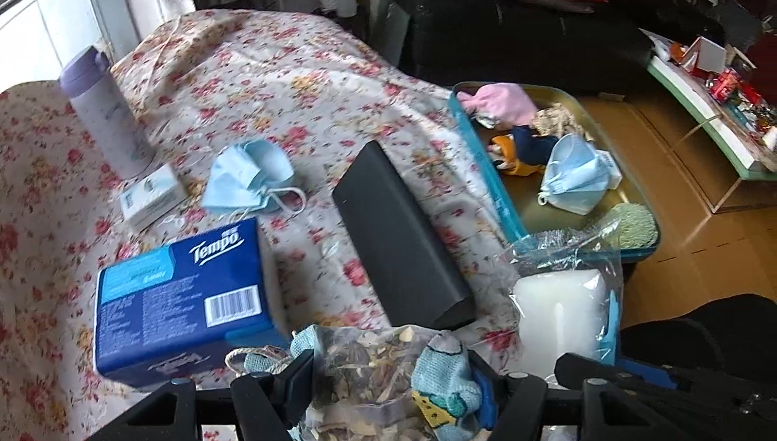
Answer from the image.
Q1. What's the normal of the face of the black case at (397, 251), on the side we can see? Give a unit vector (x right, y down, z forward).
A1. [-0.72, -0.12, -0.69]

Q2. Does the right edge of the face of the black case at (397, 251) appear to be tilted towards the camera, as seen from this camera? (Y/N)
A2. Y

